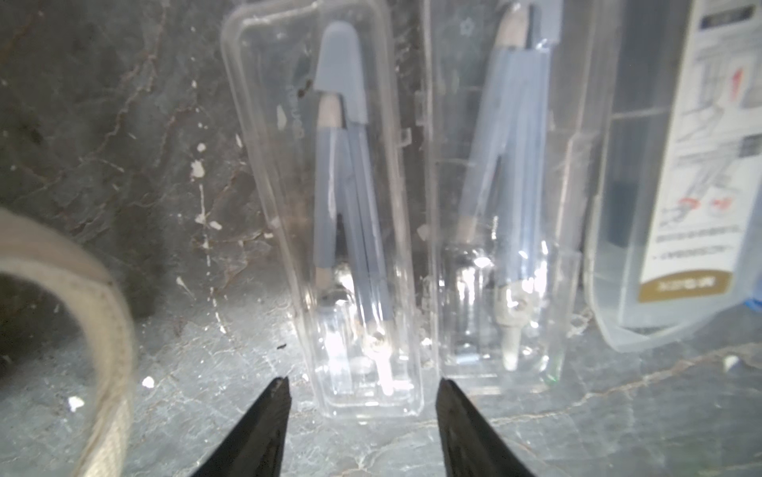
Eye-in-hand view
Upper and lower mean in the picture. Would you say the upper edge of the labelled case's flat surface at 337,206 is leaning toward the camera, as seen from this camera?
Yep
